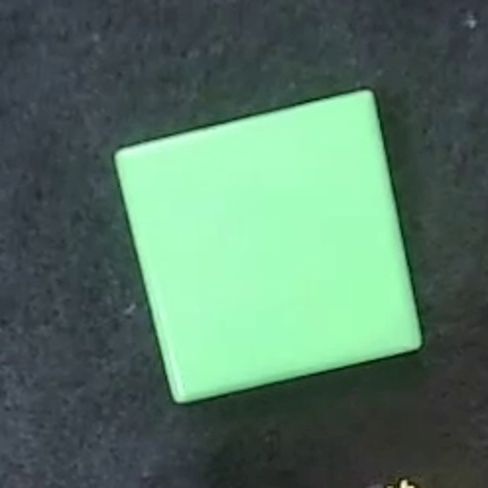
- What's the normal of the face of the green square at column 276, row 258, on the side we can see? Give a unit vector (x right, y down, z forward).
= x=0.02, y=-0.01, z=-1.00
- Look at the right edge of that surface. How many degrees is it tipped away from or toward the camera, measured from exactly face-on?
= Away from the camera by 3 degrees.
